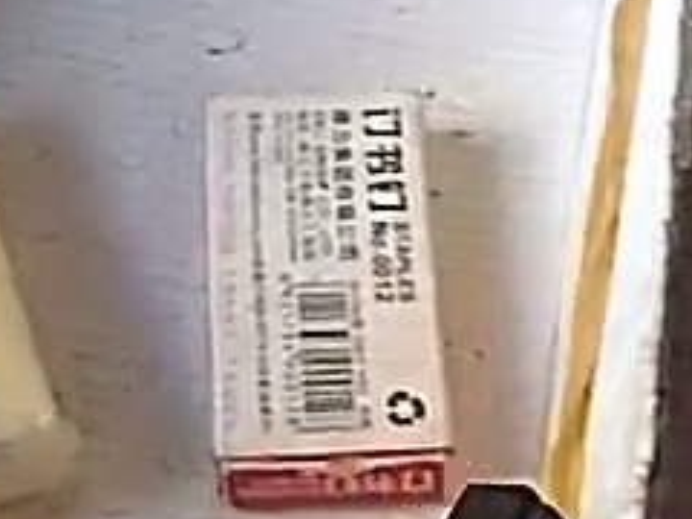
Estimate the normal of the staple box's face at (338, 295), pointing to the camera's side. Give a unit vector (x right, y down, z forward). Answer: x=-0.01, y=-0.51, z=-0.86
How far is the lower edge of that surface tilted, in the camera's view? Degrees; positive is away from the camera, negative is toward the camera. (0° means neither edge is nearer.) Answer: -30
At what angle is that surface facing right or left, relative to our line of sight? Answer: 1 degree left
